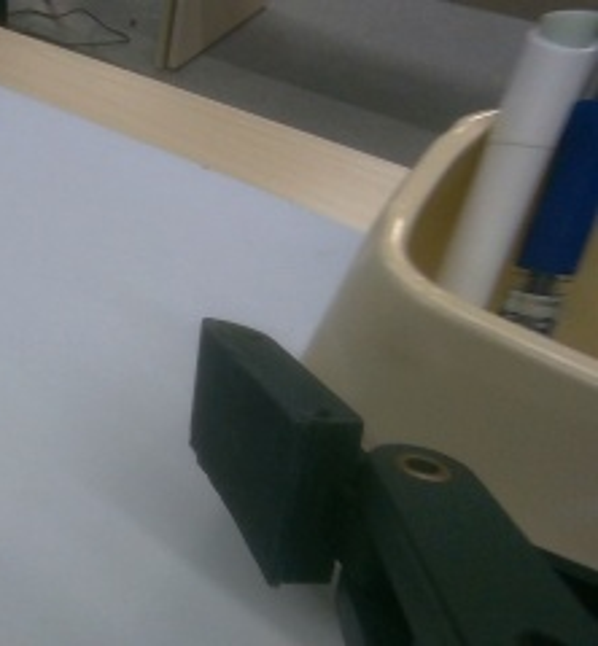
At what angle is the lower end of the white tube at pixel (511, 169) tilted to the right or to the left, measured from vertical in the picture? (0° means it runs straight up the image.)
21° to the left.
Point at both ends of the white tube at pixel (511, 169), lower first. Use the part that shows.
(463, 302) and (573, 11)
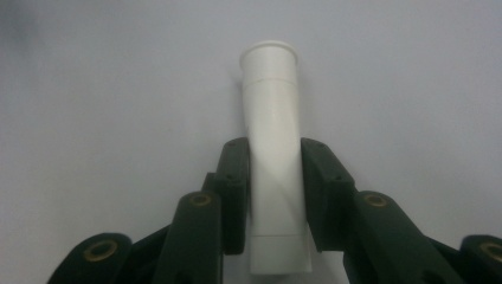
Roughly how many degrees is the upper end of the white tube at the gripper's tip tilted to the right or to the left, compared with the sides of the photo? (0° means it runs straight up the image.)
4° to the left.
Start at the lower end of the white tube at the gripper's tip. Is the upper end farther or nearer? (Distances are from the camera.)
Farther.
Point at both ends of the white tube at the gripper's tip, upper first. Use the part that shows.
(265, 41) and (282, 273)
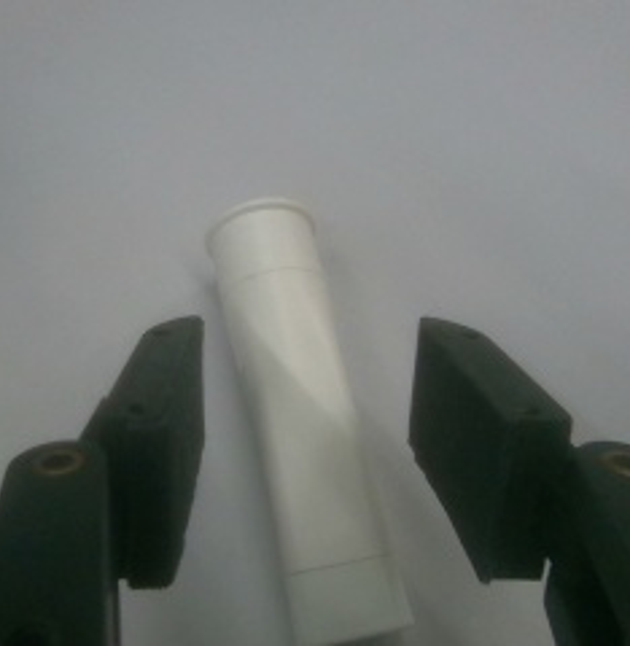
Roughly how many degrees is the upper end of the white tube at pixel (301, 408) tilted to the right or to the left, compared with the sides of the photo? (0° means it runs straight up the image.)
14° to the left.
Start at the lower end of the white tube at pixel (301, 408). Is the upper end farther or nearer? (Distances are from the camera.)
Farther.
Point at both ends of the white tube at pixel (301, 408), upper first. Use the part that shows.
(250, 203) and (359, 637)
